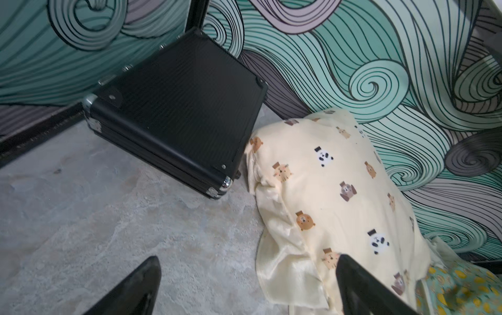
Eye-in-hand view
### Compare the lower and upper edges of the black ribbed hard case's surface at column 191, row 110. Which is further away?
the upper edge

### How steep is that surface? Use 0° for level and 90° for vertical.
1°

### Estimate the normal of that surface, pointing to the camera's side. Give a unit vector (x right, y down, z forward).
[0.50, -0.48, -0.72]

